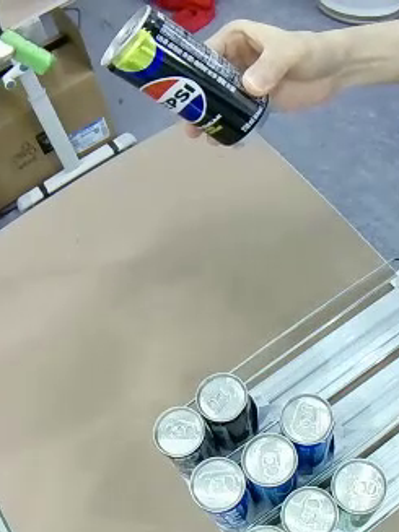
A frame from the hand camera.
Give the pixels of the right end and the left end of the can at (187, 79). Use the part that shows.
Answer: (250, 131) and (122, 28)
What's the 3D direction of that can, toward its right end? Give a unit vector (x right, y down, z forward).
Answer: (0.71, 0.46, 0.53)
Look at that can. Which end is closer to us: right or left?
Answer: The left end.
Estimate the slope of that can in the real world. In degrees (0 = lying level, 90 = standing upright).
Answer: 54 degrees.
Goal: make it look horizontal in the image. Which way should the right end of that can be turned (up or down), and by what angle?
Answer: Turn it up by 39 degrees.
